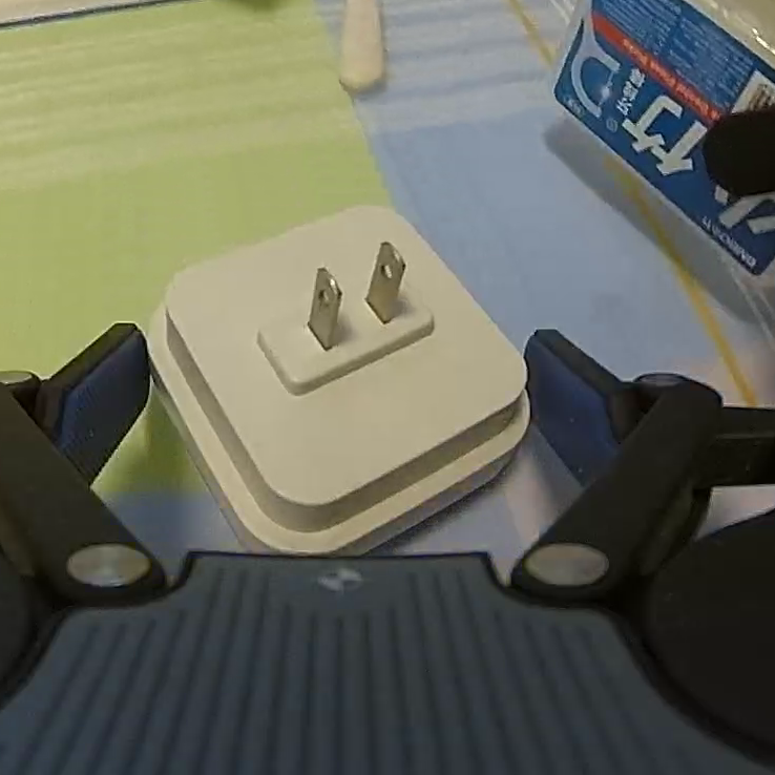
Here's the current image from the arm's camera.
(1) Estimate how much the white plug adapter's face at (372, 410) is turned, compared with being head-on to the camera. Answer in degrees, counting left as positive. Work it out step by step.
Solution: Normal (right, down, forward): [0.11, -0.42, -0.90]
Result: -6
